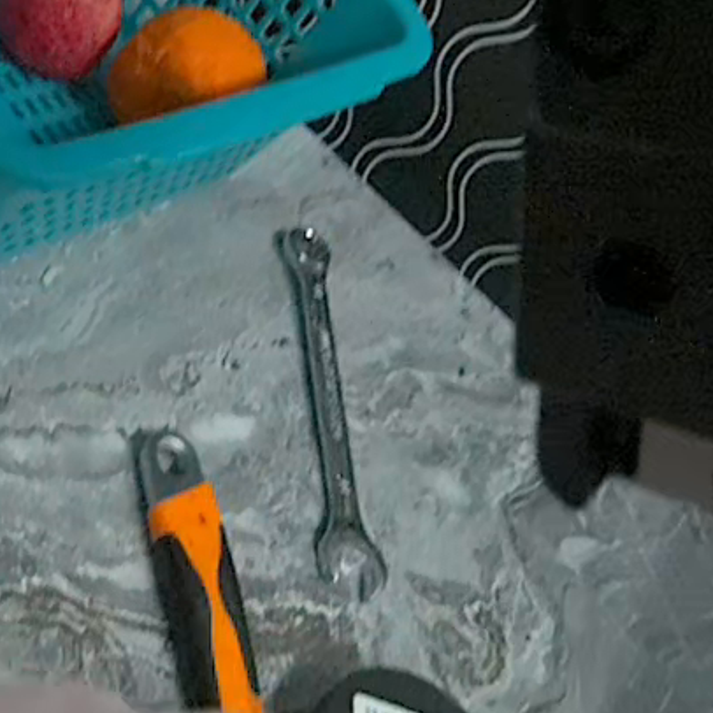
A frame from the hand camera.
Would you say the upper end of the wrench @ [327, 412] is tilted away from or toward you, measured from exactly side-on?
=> Away from me
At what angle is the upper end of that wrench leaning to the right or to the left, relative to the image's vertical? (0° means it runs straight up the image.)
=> To the left by 7 degrees
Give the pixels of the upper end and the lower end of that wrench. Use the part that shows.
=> [303, 226] and [352, 601]
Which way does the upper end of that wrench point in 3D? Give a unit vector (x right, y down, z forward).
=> [-0.13, -0.78, 0.61]
